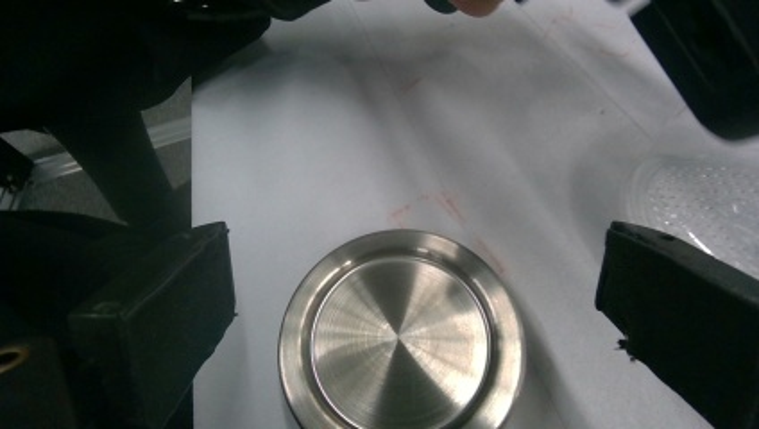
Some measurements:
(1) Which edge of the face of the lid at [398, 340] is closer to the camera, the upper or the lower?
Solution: Lower.
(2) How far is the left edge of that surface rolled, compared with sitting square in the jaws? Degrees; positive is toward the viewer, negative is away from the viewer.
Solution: -7
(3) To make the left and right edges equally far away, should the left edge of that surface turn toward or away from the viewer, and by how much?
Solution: Turn it 4 deg toward the viewer.
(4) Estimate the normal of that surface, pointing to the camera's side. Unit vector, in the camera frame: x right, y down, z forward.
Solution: (-0.11, -0.54, -0.84)
